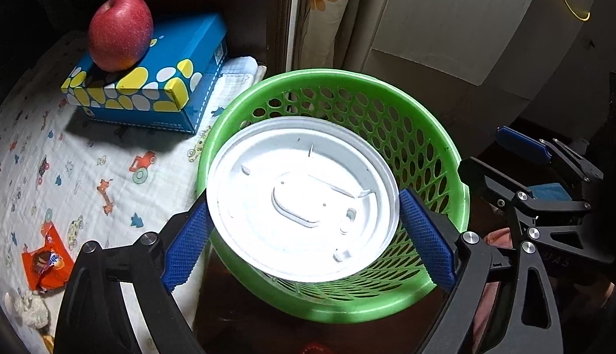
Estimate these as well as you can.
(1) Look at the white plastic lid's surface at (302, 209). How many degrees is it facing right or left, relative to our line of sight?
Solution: Right by 5°.
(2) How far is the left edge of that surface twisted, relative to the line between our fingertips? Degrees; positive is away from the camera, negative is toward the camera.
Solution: -5
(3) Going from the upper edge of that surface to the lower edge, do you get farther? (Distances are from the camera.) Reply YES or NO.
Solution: NO
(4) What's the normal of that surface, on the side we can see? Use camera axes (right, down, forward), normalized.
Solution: x=0.11, y=-0.40, z=-0.91
